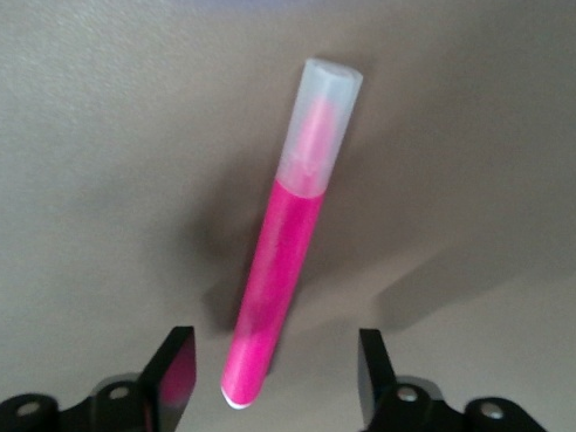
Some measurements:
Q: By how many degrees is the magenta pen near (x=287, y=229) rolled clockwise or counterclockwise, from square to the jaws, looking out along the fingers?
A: 17° CW
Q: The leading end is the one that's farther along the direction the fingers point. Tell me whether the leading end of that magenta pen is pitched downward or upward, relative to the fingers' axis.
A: down
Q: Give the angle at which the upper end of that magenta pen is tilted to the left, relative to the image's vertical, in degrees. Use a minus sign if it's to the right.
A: -17
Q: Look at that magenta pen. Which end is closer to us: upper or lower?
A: upper
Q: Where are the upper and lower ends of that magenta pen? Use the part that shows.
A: (x=338, y=64) and (x=233, y=407)
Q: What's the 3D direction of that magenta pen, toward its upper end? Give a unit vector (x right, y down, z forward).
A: (0.26, -0.85, -0.45)
